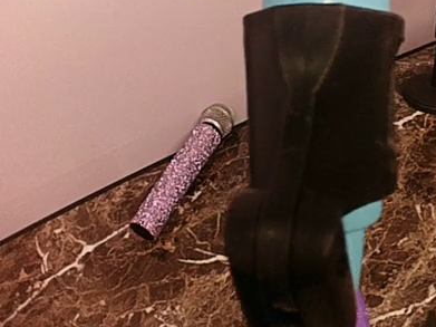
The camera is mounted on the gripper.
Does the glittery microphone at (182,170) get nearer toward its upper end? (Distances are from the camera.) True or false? False.
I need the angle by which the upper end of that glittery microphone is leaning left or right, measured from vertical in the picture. Right by 33°.
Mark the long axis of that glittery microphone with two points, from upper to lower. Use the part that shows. (226,106) and (141,236)
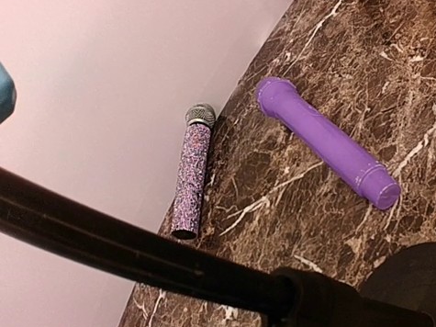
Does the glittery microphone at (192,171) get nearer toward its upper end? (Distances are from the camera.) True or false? False.
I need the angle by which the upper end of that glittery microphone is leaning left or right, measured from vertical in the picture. Right by 9°.
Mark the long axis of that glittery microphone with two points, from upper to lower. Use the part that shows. (204,103) and (183,239)
